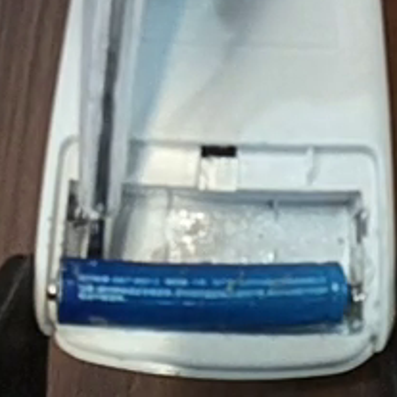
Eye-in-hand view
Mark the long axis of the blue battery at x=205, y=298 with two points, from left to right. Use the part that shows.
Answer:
x=59, y=291 and x=351, y=294
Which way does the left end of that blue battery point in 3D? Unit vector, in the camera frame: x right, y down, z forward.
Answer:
x=-1.00, y=-0.03, z=-0.09
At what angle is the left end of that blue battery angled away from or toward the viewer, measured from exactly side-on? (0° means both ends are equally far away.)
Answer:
toward the viewer by 6 degrees
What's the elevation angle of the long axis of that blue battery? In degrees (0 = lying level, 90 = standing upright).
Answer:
40 degrees
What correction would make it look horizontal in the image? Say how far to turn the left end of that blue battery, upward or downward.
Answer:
turn it downward by 1 degree
